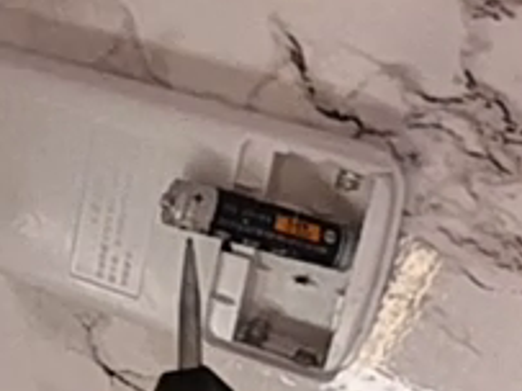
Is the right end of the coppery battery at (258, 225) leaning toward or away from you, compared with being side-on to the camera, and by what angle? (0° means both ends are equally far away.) Away from me by 15 degrees.
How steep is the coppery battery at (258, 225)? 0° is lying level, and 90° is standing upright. 26 degrees.
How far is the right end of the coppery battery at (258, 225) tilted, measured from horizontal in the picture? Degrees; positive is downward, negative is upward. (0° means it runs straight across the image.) 15
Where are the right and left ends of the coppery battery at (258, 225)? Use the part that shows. (354, 251) and (162, 198)
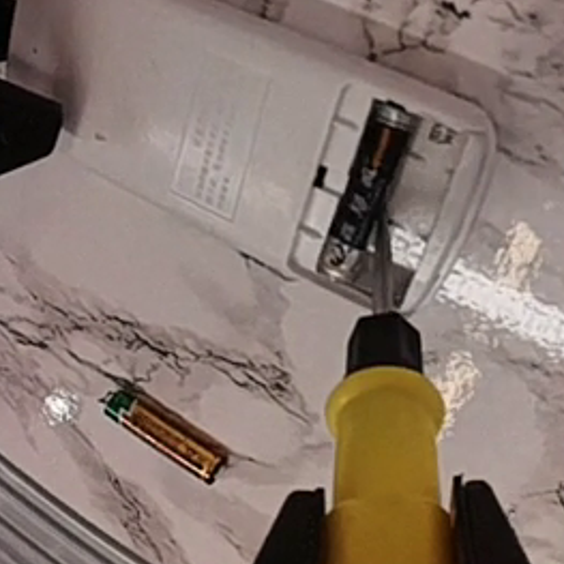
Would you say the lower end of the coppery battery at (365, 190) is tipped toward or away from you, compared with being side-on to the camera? Away from me.
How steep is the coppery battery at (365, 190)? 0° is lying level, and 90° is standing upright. 2 degrees.
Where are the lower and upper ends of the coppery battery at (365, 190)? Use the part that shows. (334, 276) and (396, 104)
